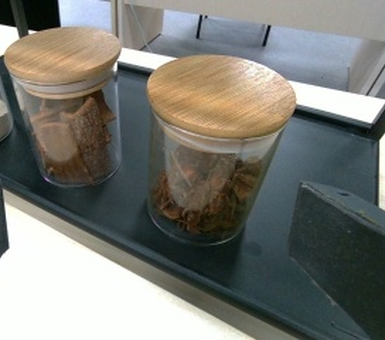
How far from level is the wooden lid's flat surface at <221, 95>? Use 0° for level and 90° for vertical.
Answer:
2 degrees
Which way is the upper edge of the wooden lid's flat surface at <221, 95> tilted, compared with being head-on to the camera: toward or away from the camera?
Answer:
away
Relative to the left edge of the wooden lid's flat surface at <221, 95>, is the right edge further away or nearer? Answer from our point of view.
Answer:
further away
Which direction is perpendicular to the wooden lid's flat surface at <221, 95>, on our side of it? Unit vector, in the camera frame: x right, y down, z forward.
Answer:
(0.14, -0.70, -0.70)
